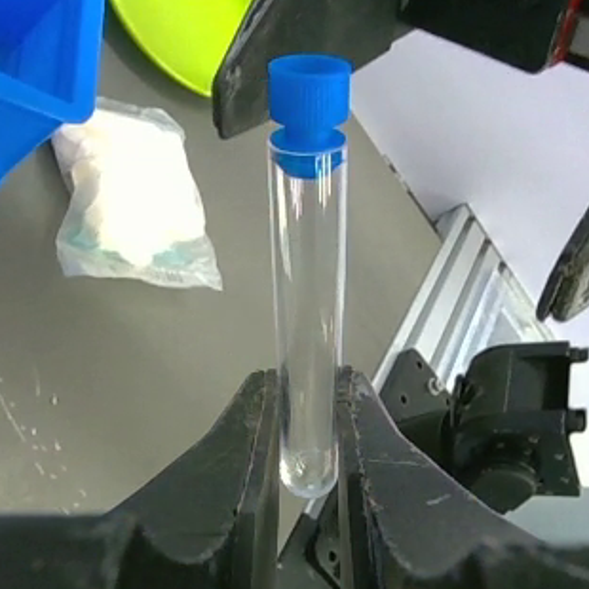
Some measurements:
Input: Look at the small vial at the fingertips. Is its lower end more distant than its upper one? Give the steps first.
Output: Ends: lower 311,498; upper 308,55
Axis, upper to lower (right, down, forward): x=0.02, y=0.84, z=0.55
Result: yes
